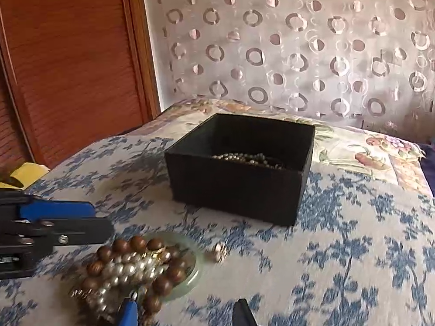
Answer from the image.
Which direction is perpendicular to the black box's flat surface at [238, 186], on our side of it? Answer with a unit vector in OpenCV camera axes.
(-0.39, 0.45, -0.81)
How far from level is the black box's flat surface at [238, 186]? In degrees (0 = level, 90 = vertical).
90 deg
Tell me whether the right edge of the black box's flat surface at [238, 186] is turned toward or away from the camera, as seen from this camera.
Toward the camera
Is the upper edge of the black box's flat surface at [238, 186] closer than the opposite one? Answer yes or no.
Yes
